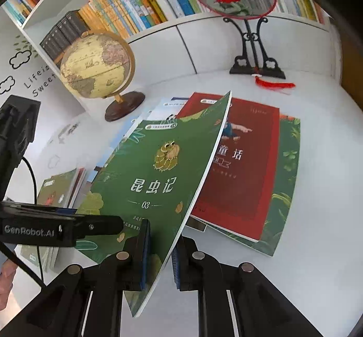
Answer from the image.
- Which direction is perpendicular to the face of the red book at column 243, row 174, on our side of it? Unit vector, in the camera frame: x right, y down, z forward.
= [-0.19, -0.56, -0.81]
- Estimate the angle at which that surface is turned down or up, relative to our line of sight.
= up by 33°
